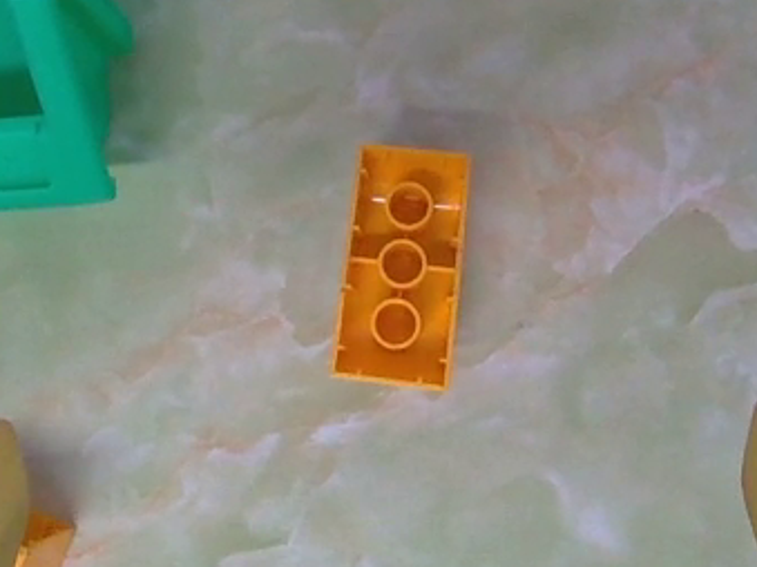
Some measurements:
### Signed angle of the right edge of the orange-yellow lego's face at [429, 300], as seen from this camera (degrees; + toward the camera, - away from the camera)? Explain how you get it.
Normal (right, down, forward): (-0.06, -0.14, -0.99)
Result: 0

